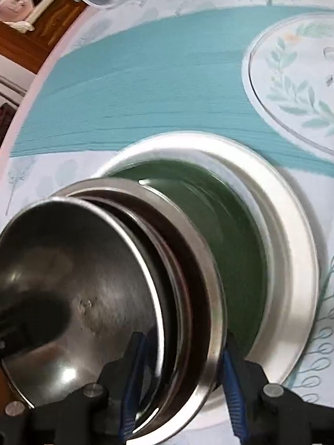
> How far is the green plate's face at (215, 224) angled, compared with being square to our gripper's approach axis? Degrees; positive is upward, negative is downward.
17
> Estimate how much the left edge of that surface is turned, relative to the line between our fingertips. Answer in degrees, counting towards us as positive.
-27
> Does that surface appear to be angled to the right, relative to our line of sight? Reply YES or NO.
NO
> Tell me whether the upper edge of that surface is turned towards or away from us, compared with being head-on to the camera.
away
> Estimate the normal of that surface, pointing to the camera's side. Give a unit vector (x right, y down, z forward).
[-0.50, -0.19, -0.84]
